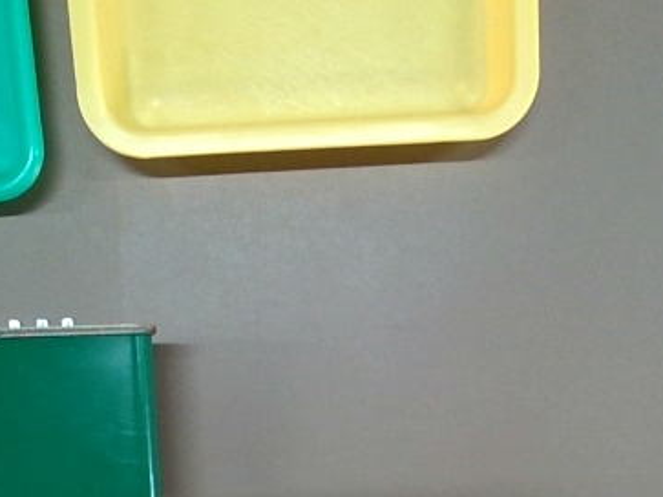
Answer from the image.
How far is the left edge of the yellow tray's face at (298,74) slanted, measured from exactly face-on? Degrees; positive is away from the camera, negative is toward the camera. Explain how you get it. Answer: Normal (right, down, forward): [0.06, -0.14, -0.99]
Result: -1
